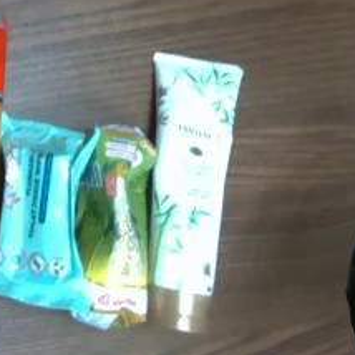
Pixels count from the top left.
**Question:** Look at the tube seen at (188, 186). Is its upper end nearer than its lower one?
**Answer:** nope

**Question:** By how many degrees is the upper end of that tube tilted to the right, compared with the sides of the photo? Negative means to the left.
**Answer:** 4

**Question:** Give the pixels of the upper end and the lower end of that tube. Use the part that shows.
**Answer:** (198, 55) and (177, 329)

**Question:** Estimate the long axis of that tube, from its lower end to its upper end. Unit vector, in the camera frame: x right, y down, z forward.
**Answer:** x=0.10, y=-0.96, z=0.25

